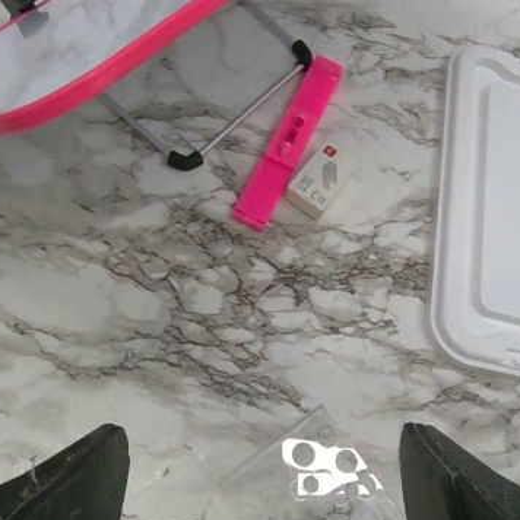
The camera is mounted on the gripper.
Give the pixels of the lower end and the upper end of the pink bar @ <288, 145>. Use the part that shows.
<246, 224> and <332, 61>
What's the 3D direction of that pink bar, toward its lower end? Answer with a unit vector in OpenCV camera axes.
[-0.41, 0.81, -0.42]
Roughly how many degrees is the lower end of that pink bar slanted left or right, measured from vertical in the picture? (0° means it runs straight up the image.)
Left by 28 degrees
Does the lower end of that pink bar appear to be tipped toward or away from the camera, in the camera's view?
Toward the camera
